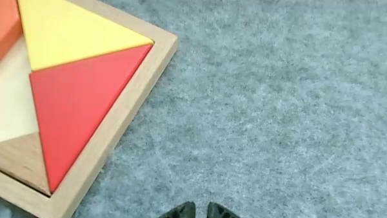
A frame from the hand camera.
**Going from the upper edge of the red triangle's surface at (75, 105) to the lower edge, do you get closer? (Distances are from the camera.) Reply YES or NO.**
YES

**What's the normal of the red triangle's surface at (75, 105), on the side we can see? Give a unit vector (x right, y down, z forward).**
[0.01, -0.45, -0.89]

